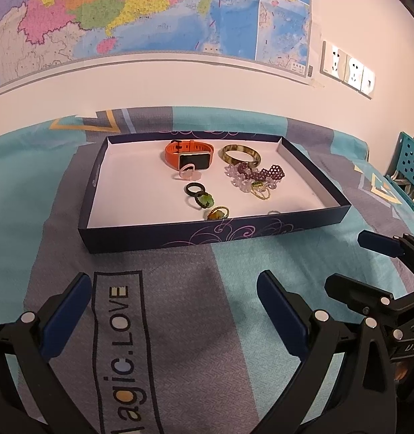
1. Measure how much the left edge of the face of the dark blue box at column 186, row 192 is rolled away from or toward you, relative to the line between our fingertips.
Toward me by 1 degree
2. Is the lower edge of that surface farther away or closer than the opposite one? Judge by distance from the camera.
Closer
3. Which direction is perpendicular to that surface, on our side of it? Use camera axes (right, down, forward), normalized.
(0.15, -0.69, -0.71)
